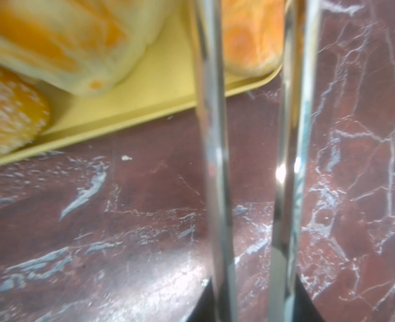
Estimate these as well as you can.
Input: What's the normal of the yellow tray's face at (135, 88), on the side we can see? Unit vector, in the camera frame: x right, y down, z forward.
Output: (0.02, 0.00, -1.00)
